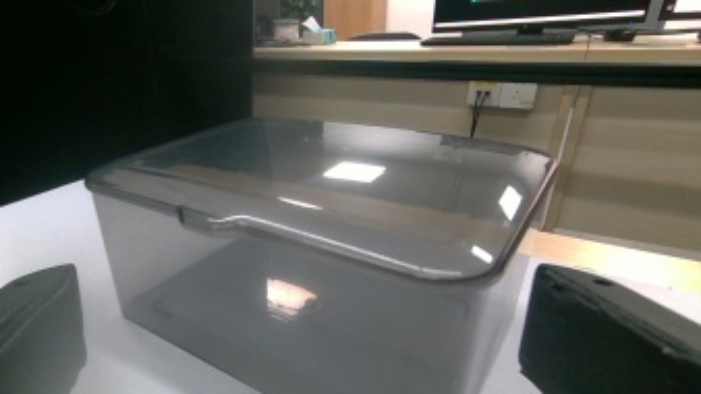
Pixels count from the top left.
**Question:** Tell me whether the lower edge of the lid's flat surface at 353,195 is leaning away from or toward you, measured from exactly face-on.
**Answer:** Toward.

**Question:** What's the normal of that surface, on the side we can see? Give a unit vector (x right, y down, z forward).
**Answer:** [0.02, -0.93, -0.37]

